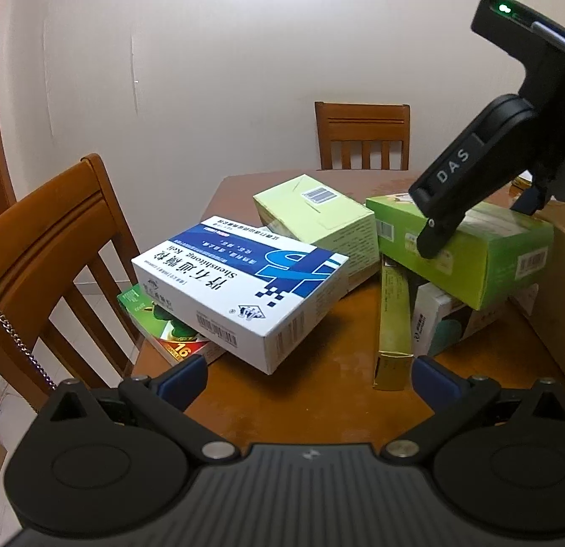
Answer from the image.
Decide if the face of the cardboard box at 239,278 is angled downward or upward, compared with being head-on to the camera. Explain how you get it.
Normal (right, down, forward): x=-0.03, y=-0.82, z=-0.57
Result: up

